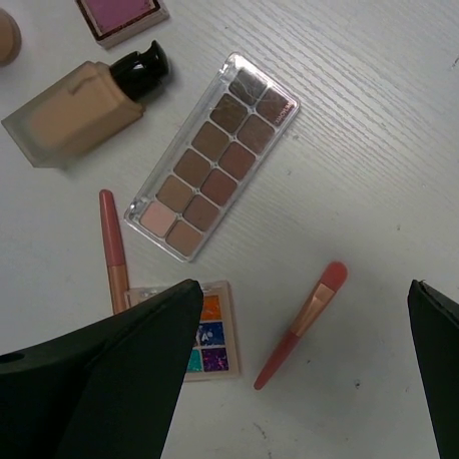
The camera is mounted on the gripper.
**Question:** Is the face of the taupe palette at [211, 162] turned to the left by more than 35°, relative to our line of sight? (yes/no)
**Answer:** no

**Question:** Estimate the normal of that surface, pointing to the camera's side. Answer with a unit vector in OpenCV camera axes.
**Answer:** (-0.24, 0.14, -0.96)

